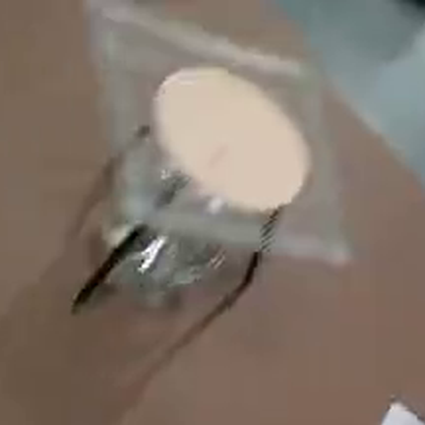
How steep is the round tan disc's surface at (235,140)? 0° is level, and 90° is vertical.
2°.
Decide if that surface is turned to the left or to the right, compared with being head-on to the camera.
To the right.
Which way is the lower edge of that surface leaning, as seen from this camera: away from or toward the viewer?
Toward the viewer.
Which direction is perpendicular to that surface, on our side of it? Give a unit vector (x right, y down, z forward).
[0.40, -0.54, -0.74]
